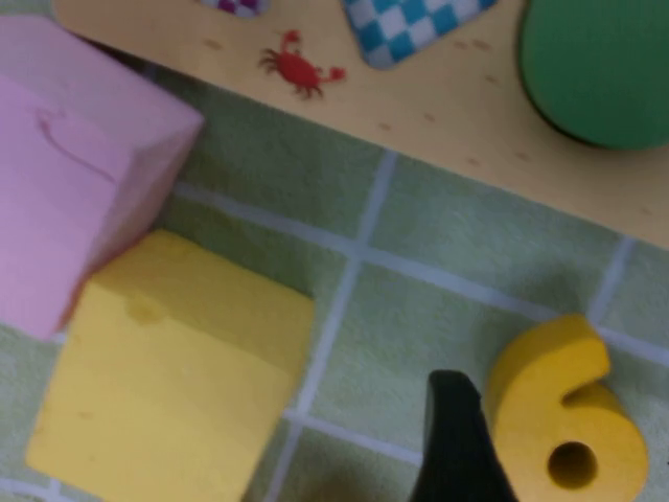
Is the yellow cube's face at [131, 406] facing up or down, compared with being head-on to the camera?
Down
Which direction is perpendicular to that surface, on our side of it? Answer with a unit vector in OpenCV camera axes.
x=-0.01, y=0.21, z=-0.98
